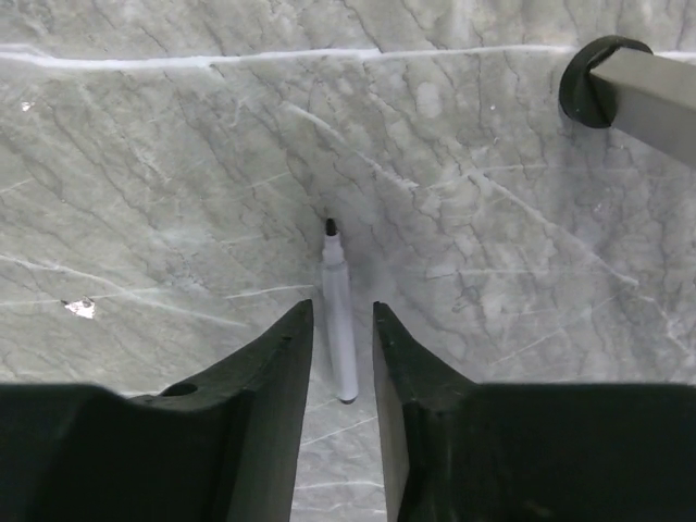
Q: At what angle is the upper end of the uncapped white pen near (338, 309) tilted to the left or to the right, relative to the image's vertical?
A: 6° left
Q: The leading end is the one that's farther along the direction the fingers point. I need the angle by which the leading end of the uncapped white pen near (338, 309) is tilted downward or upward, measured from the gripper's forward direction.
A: 74° up
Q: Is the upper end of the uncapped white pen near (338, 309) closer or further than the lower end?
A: closer
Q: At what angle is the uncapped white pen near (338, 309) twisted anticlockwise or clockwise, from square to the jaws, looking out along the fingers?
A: 3° anticlockwise
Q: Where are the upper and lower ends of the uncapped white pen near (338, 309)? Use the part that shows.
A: (329, 218) and (348, 403)
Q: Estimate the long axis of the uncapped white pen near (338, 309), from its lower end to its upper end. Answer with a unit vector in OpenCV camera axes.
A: (-0.07, -0.83, -0.56)
